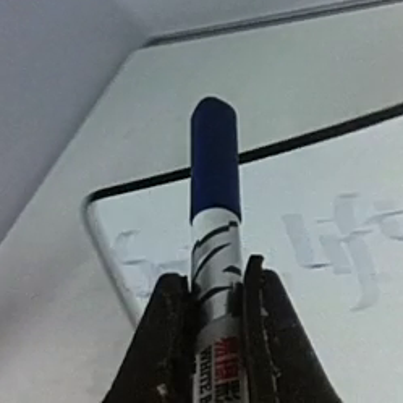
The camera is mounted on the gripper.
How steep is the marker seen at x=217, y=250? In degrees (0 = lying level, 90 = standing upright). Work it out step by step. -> Ends: upper x=216, y=97; lower x=217, y=402
Axis, lower to upper (right, down, forward): [0.02, -0.65, 0.76]
Up: [-0.59, -0.54, -0.60]
Result: 7°.
